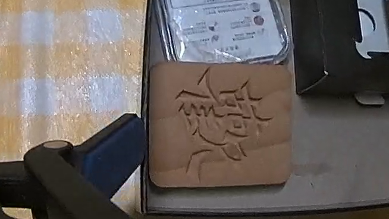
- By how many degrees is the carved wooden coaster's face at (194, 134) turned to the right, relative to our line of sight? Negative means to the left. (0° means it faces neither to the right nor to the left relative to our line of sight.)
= 10
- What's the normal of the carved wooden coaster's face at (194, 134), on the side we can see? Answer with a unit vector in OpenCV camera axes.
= [0.18, -0.02, -0.98]
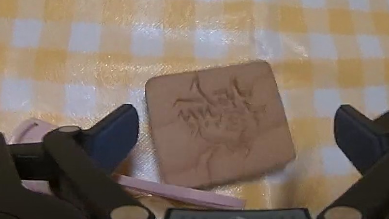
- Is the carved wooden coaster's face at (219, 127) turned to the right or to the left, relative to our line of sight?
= right
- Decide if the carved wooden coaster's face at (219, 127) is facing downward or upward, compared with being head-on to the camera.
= up
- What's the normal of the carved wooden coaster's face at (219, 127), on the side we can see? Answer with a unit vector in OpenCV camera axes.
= [0.24, -0.39, -0.89]
